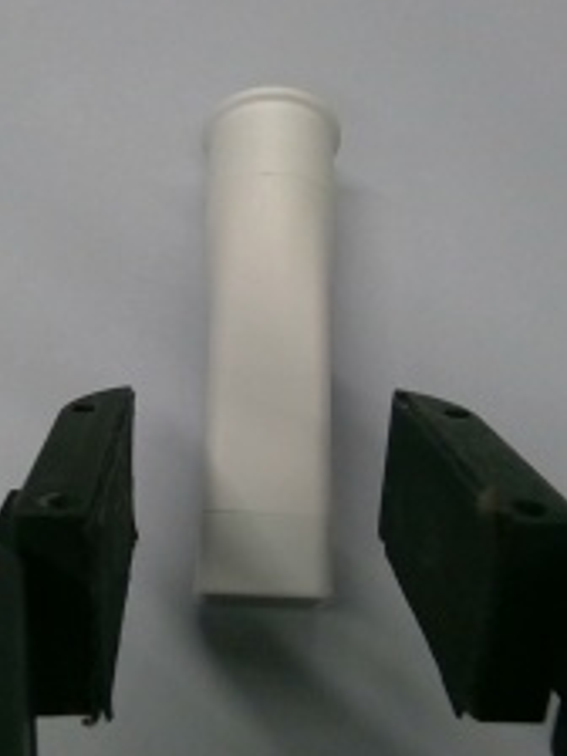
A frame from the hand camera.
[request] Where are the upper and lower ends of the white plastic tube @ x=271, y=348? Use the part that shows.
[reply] x=273, y=88 and x=268, y=598
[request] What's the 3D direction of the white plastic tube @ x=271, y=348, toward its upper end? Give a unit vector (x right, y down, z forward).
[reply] [0.00, -0.93, 0.37]
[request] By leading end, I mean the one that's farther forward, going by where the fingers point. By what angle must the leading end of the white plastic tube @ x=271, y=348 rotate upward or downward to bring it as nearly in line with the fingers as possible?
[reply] Turn it 51 deg downward.
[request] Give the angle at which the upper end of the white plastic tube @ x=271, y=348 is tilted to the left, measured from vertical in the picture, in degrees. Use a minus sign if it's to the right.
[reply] -1
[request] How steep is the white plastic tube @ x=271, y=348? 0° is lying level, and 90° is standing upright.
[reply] 2 deg.
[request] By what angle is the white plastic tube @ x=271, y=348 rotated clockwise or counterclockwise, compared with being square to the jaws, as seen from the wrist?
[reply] 3 deg clockwise.
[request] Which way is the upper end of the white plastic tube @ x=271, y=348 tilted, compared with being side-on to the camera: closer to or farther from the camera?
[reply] Farther from the camera.
